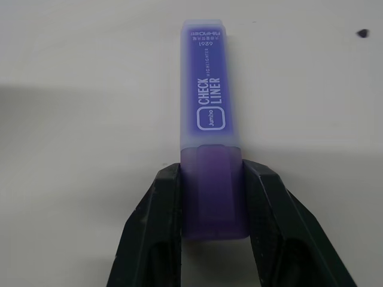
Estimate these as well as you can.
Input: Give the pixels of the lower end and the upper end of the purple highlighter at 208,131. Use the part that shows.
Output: 214,239 and 201,19
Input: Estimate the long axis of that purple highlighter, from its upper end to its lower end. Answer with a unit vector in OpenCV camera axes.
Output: [0.03, 0.92, -0.39]
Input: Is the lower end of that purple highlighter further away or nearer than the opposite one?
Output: nearer
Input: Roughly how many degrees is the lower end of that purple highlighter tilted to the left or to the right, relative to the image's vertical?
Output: 3 degrees right
